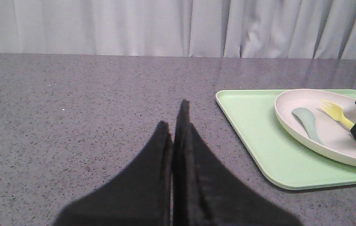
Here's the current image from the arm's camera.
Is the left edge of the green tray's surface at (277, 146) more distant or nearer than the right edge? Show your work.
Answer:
Normal (right, down, forward): [0.09, -0.84, -0.53]
Result: Nearer
